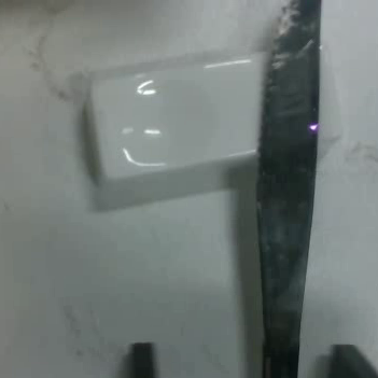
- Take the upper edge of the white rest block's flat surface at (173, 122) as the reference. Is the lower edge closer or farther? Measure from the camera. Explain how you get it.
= Normal (right, down, forward): x=0.16, y=-0.17, z=-0.97
Result: closer
